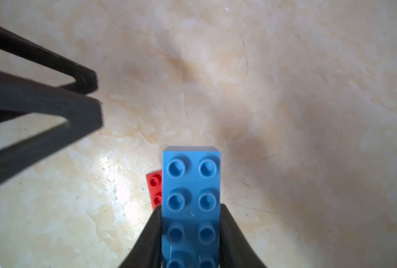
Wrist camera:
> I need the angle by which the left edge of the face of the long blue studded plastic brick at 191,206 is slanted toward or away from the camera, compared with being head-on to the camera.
1 degree toward the camera
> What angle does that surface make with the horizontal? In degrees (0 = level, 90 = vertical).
2 degrees
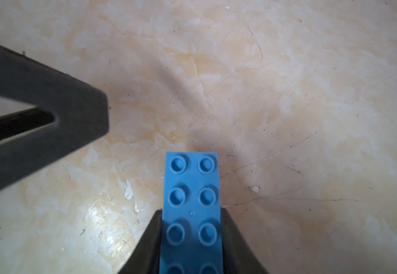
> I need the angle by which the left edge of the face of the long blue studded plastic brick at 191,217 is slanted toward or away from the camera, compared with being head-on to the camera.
2 degrees toward the camera
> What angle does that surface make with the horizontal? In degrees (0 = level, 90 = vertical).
2 degrees
